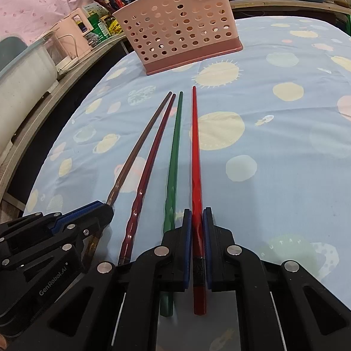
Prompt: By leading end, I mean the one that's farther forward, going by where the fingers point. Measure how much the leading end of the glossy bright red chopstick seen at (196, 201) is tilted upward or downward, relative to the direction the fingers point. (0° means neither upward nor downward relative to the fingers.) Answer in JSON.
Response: {"direction": "up", "degrees": 38}

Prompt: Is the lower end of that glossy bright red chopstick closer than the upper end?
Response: yes

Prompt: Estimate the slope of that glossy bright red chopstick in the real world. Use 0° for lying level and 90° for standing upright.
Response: 3°

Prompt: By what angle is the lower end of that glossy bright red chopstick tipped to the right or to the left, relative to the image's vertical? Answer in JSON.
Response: {"direction": "right", "degrees": 2}

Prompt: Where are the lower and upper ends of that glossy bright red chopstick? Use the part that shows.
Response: (200, 315) and (194, 86)

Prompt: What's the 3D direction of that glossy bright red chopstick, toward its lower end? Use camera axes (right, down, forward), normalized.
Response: x=-0.05, y=0.82, z=-0.57

